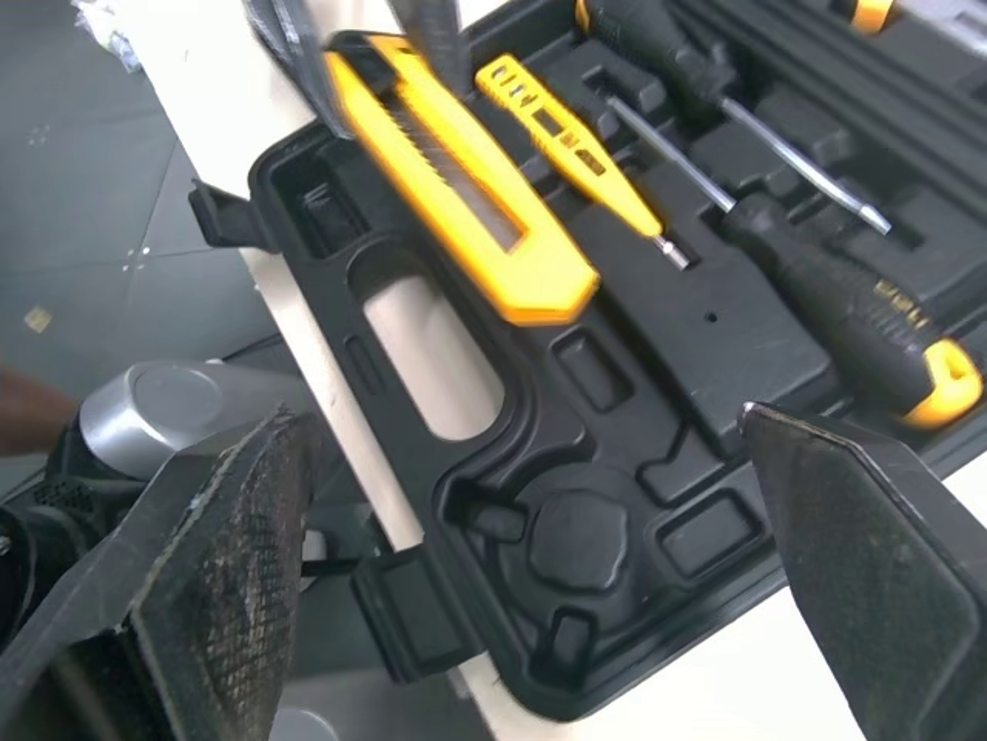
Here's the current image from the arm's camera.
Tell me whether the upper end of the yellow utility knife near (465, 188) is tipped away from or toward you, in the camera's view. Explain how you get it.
Ends: upper (342, 38); lower (572, 320)
Axis, lower to upper (right, down, forward): [-0.47, -0.71, 0.52]
Result: away from me
